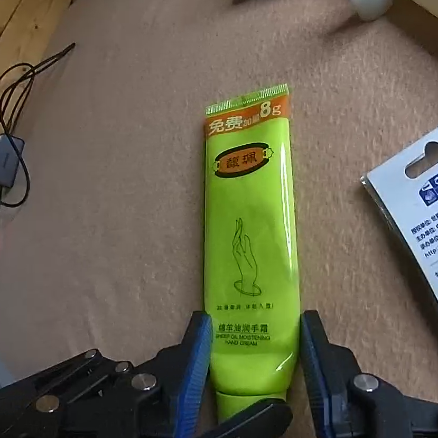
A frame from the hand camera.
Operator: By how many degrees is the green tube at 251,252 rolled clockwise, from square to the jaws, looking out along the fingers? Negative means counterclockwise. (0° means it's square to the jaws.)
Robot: -3
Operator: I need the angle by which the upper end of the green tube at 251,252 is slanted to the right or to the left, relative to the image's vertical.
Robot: Left by 2 deg.
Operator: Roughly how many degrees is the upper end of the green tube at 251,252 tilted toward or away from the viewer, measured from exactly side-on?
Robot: Away by 17 deg.
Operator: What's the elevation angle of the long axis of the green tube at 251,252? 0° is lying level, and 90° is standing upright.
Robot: 5 deg.
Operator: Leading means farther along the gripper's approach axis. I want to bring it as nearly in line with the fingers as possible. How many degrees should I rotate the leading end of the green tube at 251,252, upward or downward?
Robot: Turn it down by 60 deg.
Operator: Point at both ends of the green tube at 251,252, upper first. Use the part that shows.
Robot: 244,85 and 258,420
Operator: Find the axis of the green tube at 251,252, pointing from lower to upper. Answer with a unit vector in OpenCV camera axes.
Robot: x=-0.01, y=-0.95, z=0.32
